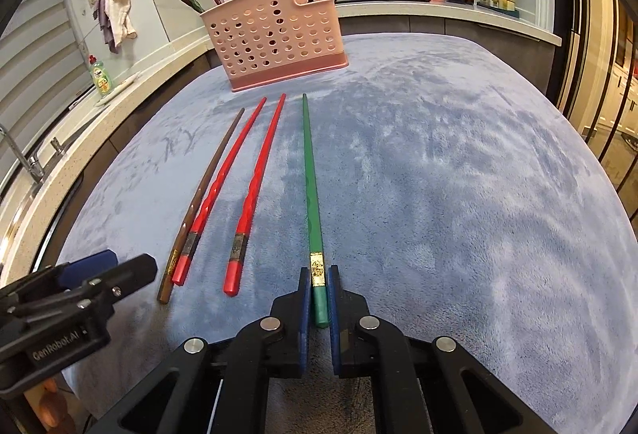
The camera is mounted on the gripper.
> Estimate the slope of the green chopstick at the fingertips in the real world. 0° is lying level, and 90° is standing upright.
0°
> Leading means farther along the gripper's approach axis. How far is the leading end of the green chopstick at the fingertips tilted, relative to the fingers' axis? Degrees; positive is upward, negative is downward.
36
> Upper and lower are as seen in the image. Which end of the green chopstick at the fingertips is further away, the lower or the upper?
upper
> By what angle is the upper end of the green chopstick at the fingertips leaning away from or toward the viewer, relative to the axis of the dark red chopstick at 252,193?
away by 2°
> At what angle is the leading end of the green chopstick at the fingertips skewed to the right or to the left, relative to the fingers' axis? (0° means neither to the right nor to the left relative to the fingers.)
left by 6°
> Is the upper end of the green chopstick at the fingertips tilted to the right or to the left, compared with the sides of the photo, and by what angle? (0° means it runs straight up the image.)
left by 4°
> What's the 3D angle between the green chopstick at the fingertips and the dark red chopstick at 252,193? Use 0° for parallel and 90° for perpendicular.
6°
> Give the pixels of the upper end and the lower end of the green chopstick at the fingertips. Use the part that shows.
304,93 and 322,328
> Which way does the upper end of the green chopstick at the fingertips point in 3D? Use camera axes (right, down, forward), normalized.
(-0.07, -0.78, 0.62)
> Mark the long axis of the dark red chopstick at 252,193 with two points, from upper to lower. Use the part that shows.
284,93 and 229,295
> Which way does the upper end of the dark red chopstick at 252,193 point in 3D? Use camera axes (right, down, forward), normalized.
(0.03, -0.80, 0.60)
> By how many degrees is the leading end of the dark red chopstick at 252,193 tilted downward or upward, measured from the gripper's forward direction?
up by 38°
